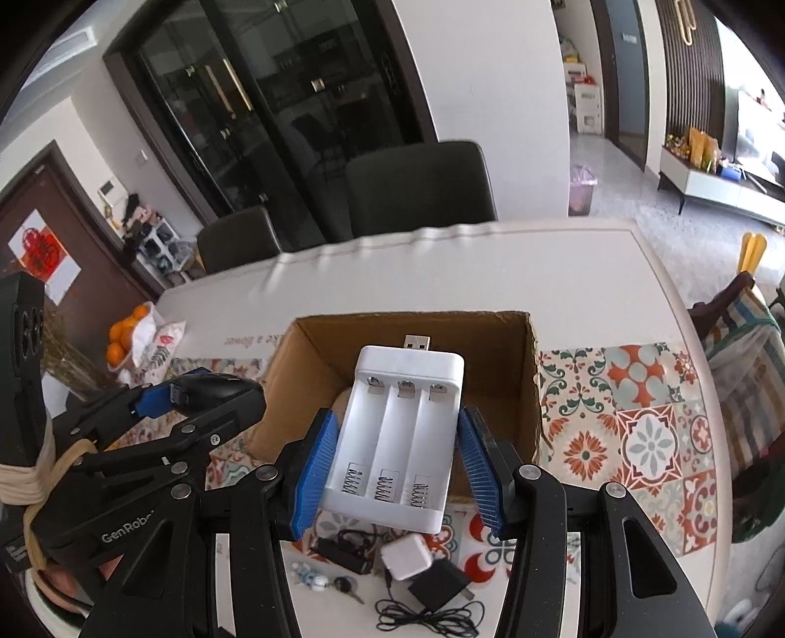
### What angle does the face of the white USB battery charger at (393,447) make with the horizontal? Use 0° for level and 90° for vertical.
12 deg.

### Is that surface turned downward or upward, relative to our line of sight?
Upward.

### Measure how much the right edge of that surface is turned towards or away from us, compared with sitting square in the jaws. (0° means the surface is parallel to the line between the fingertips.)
7 deg towards us.

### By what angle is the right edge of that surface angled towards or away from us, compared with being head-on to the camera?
8 deg towards us.

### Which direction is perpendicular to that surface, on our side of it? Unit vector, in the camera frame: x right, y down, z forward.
[-0.13, -0.54, -0.83]

